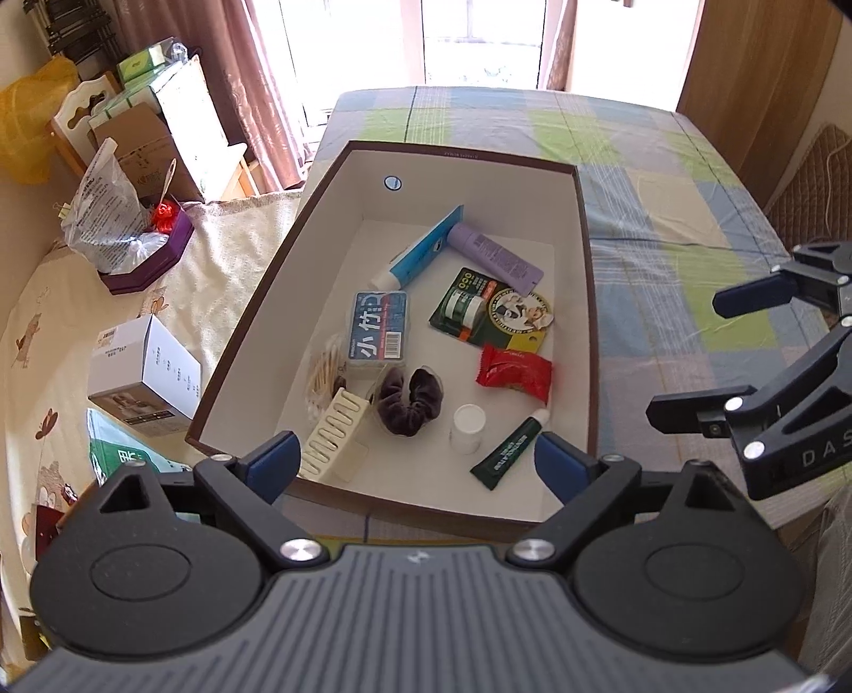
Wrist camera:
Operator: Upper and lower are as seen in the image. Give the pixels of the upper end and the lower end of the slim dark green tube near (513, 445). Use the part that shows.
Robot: (547, 409) and (479, 480)
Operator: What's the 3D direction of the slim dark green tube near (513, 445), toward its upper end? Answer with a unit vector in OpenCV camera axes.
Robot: [0.72, -0.66, 0.21]
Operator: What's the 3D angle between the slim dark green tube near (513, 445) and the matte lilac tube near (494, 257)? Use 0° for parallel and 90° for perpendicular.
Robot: 80 degrees
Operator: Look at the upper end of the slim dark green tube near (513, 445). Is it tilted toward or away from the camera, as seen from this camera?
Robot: away
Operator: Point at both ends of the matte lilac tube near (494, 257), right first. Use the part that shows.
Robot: (537, 286) and (450, 229)
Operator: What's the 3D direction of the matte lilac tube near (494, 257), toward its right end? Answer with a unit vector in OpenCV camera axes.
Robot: [0.81, 0.57, -0.12]
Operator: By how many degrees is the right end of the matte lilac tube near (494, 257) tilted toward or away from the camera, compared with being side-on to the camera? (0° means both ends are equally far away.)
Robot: 6 degrees toward
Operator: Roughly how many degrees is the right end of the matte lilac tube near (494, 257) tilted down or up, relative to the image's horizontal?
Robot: 33 degrees down
